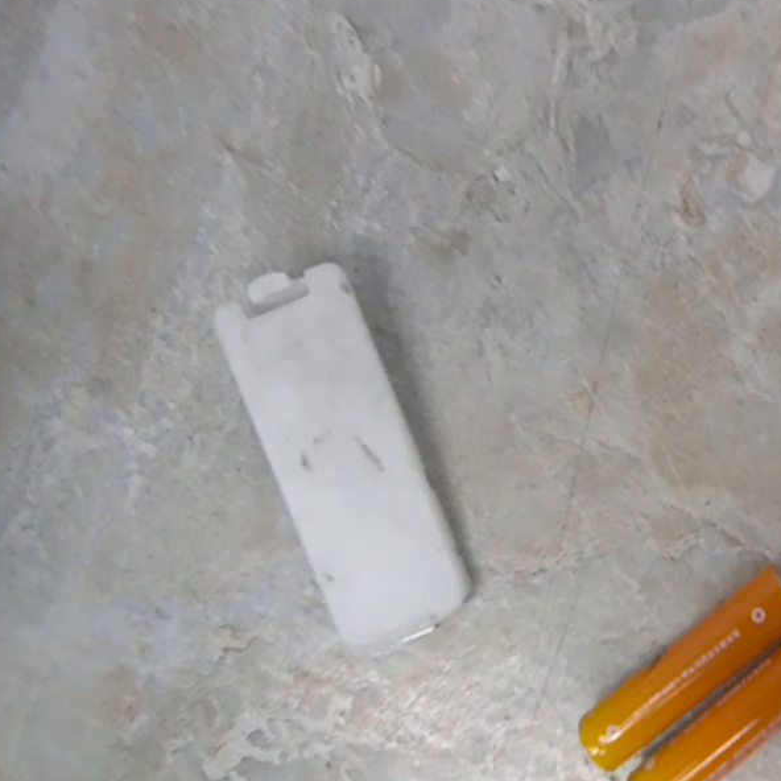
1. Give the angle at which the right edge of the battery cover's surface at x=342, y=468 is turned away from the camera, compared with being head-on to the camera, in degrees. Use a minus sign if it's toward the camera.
-28
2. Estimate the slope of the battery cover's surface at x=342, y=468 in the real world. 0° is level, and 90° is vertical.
6°
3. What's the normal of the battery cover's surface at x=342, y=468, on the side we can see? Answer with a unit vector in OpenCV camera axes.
x=-0.43, y=0.08, z=-0.90
